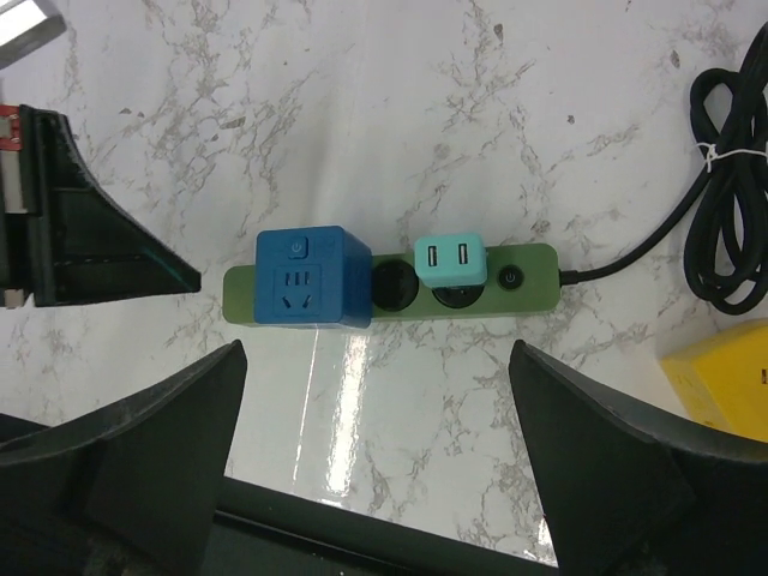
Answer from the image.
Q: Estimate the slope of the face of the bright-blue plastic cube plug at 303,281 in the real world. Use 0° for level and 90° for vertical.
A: 1°
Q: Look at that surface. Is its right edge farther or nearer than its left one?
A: nearer
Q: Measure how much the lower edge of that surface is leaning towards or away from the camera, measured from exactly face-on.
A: towards by 10°
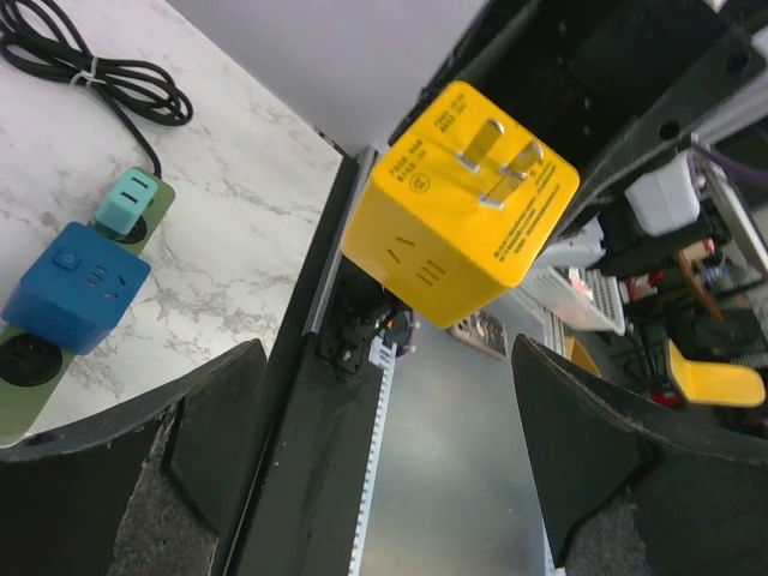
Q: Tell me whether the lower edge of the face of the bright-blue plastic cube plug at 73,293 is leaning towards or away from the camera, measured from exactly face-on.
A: towards
